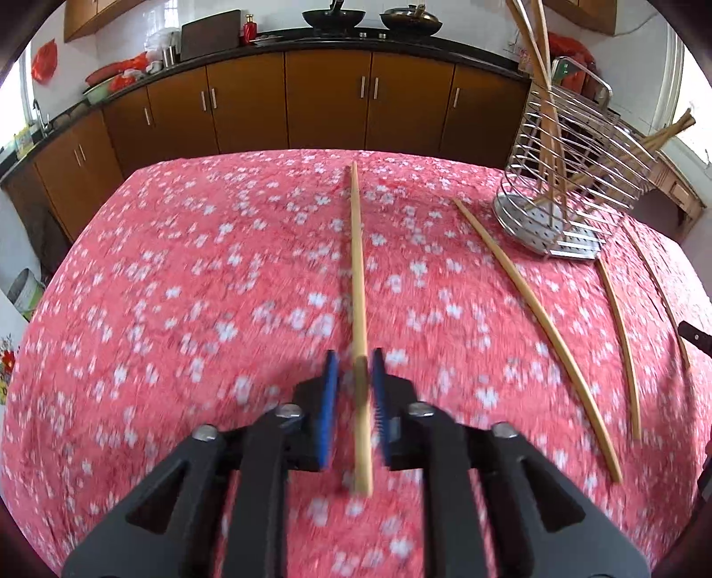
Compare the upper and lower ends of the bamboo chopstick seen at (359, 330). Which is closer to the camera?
lower
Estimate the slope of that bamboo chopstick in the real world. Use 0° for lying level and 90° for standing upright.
0 degrees
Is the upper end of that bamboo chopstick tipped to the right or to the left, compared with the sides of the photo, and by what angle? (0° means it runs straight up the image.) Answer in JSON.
{"direction": "left", "degrees": 2}
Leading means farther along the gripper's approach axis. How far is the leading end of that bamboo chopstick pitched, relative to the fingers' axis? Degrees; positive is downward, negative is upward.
-37
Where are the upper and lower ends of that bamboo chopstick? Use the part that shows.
(354, 162) and (364, 497)
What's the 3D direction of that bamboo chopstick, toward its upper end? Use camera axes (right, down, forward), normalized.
x=-0.02, y=-0.80, z=0.61
